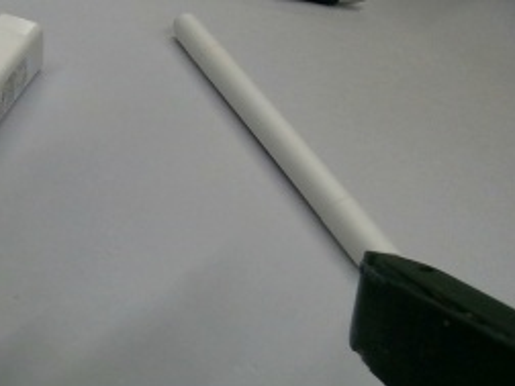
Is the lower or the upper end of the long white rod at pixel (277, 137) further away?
The upper end.
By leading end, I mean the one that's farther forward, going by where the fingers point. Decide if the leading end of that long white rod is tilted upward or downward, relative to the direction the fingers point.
Upward.
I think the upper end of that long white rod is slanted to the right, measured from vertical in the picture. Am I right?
No.
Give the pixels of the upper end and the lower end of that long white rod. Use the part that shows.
(176, 17) and (380, 262)
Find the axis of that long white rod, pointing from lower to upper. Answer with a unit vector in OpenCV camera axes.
[-0.53, -0.75, 0.40]
